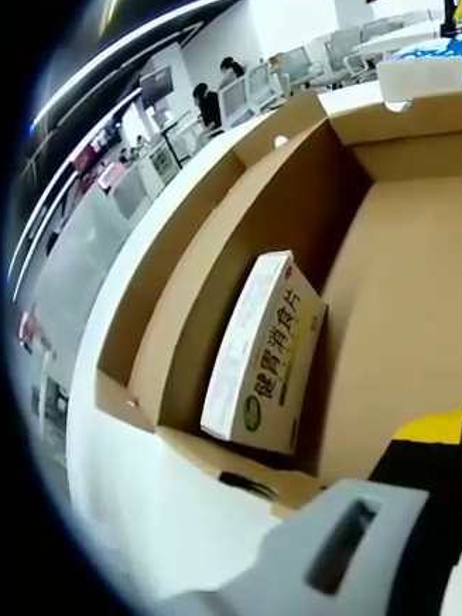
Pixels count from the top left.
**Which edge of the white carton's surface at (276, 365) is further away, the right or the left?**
Right

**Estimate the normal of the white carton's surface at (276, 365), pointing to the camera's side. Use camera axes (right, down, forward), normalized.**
x=0.67, y=0.05, z=-0.74

